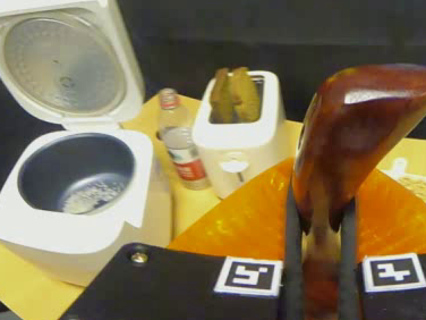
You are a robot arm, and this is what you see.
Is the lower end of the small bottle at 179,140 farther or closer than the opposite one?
farther
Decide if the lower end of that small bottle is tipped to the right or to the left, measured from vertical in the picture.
right
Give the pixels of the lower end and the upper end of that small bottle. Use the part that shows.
196,190 and 166,88
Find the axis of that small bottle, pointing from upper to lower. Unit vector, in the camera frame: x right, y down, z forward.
x=0.17, y=0.82, z=0.55
